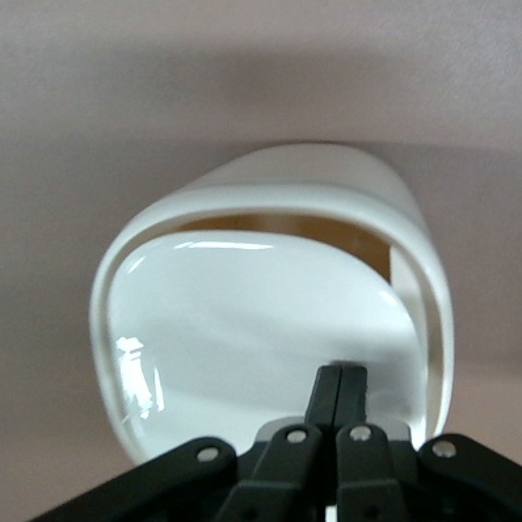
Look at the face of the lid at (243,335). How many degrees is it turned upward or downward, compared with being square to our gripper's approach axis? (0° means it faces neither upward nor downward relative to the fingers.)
8° down
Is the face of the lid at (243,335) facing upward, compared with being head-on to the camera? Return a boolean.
False
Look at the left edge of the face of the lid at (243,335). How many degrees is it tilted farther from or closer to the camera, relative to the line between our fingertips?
1° farther
